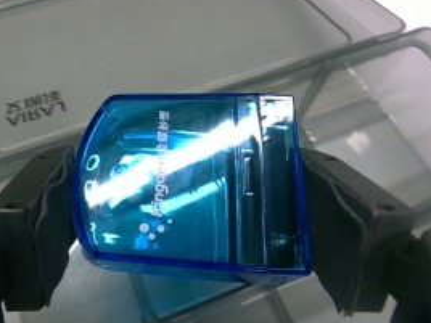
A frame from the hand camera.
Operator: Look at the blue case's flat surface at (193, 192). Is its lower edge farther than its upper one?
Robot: No
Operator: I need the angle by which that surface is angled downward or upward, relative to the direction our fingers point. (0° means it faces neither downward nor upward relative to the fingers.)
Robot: 37 degrees up
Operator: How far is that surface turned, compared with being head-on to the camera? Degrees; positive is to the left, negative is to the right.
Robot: -1
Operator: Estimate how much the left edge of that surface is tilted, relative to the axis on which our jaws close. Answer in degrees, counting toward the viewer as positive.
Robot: -5
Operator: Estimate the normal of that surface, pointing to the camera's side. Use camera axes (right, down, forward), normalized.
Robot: x=0.07, y=-0.40, z=-0.91
